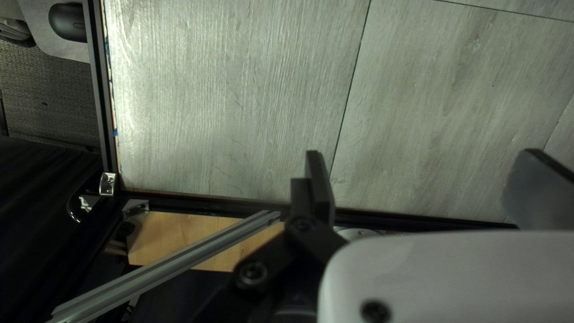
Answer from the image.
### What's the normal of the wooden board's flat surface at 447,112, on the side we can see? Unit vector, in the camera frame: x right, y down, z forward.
(0.04, 0.46, -0.89)

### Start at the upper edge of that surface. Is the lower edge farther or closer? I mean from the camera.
Farther

